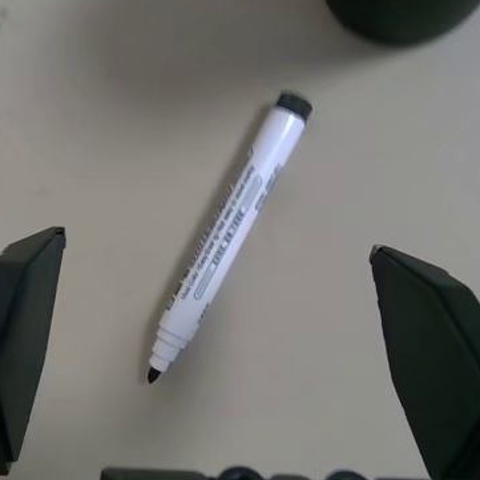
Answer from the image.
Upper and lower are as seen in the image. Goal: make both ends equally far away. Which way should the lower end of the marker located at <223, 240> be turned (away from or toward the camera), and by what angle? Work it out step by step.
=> Ends: lower <148, 381>; upper <298, 96>
Axis, upper to lower (right, down, forward): (-0.46, 0.89, -0.03)
Result: Turn it 1° away from the camera.
